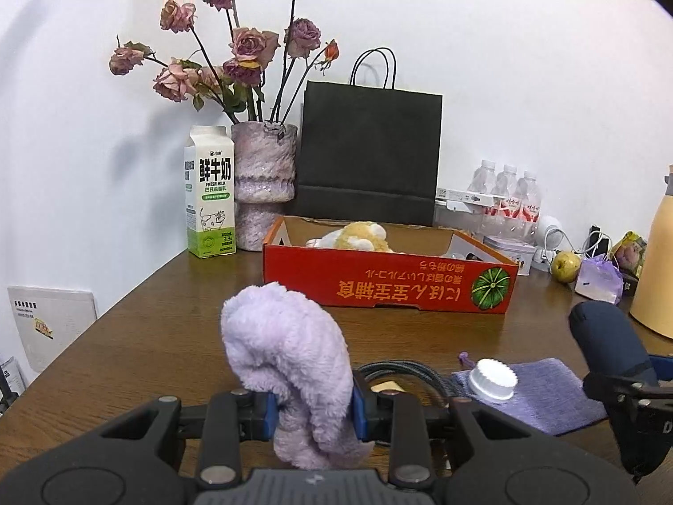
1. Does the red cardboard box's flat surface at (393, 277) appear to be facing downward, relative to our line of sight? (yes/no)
Yes
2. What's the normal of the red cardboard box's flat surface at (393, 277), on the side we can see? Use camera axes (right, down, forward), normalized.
[0.07, 0.31, -0.95]
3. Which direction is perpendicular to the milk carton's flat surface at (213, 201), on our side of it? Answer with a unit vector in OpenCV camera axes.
[0.65, 0.23, -0.72]
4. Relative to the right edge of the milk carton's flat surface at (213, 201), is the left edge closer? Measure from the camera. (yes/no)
Yes
